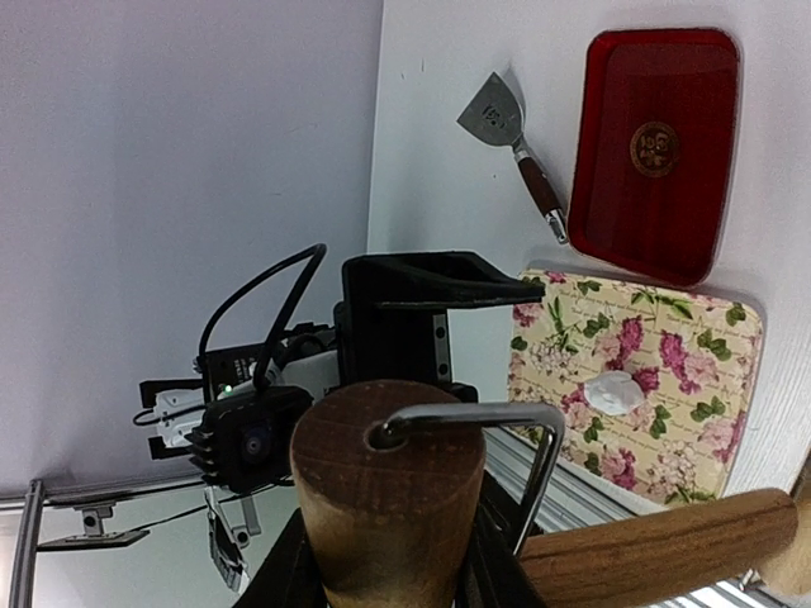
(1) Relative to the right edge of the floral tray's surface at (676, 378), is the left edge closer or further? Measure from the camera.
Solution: further
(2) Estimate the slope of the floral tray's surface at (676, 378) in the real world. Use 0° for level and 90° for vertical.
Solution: 0 degrees
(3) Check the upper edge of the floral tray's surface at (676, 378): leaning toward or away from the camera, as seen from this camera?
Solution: toward the camera
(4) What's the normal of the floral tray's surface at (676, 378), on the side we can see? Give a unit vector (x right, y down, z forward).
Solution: (-0.84, 0.09, -0.53)
